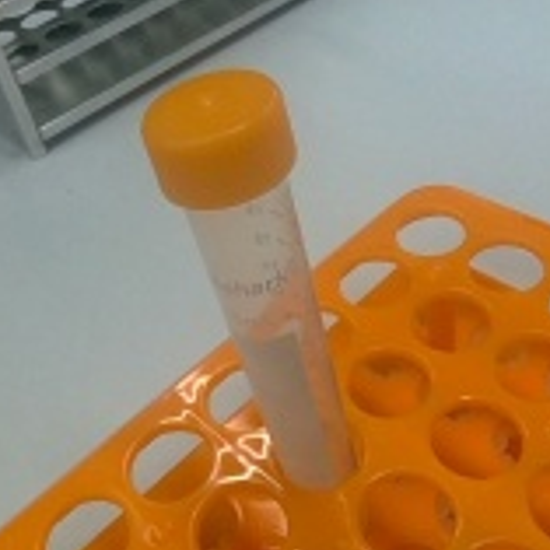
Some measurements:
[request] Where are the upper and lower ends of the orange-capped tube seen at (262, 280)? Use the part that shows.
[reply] (198, 77) and (328, 489)
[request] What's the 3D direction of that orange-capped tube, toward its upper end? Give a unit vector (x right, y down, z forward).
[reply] (-0.22, -0.72, -0.66)
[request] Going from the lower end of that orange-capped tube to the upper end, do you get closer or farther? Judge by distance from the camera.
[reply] Closer
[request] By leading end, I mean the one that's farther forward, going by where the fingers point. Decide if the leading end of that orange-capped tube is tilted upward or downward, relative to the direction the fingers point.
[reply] Downward
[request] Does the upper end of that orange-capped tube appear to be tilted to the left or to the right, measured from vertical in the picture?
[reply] To the left
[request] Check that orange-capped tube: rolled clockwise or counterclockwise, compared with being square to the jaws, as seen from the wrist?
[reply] Counterclockwise
